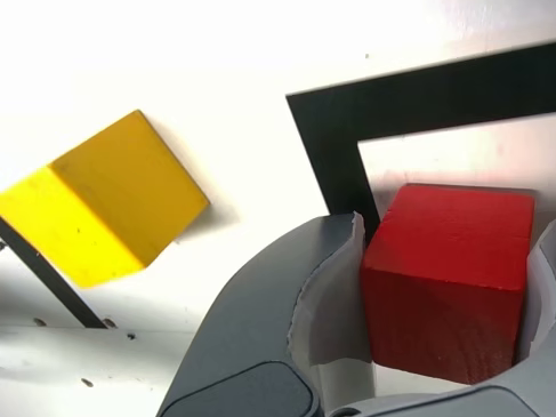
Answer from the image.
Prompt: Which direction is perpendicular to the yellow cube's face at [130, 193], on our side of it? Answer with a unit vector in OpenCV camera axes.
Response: (0.74, -0.26, -0.62)

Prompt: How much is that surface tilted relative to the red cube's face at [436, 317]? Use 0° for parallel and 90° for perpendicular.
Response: 89°

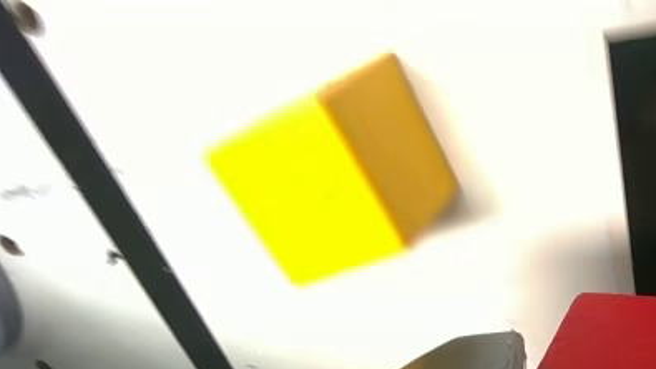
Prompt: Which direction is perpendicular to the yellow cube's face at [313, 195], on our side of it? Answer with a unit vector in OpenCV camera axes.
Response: (-0.45, 0.41, -0.80)

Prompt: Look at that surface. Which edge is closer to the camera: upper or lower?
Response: upper

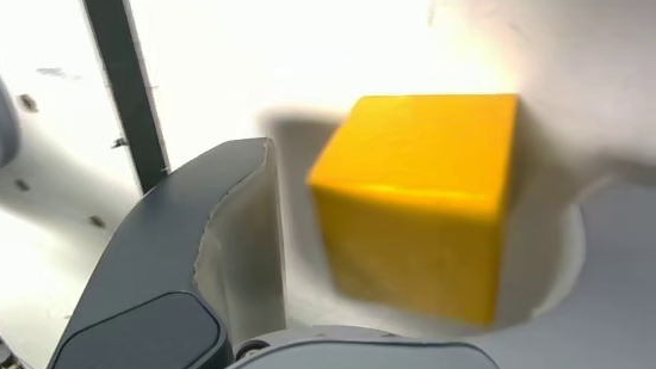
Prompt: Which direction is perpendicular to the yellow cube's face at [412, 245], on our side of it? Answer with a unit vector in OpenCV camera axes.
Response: (-0.35, 0.57, -0.74)

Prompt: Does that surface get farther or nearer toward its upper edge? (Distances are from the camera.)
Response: nearer

